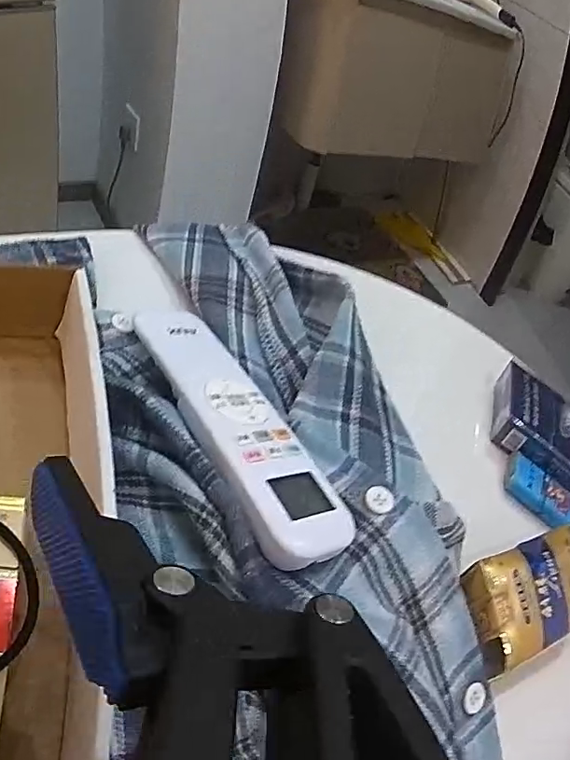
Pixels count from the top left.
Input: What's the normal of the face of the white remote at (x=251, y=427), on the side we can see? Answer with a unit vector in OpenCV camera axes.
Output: [0.36, -0.79, -0.50]
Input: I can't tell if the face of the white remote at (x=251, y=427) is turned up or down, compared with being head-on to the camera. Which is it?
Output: up
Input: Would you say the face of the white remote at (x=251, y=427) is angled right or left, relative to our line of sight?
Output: right
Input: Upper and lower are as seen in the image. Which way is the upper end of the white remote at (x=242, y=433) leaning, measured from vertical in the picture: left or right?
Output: left
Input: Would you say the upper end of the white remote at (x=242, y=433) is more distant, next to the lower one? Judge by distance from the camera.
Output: yes
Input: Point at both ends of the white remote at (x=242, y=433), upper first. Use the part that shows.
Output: (x=151, y=305) and (x=322, y=566)
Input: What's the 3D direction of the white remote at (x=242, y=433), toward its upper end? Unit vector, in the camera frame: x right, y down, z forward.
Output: [-0.55, -0.62, 0.56]
